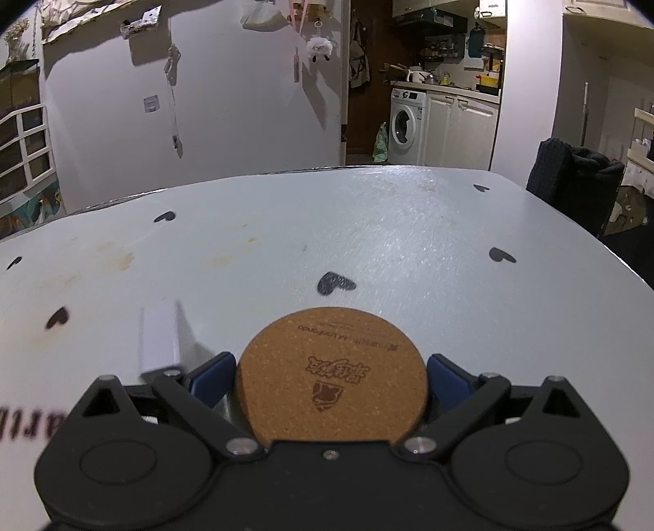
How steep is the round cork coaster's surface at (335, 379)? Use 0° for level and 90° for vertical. 2 degrees
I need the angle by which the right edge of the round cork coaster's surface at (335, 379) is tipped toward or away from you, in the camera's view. 0 degrees
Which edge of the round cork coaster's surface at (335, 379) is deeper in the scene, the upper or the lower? Upper
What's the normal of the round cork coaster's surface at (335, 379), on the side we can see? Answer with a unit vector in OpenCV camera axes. [-0.01, -0.80, -0.60]
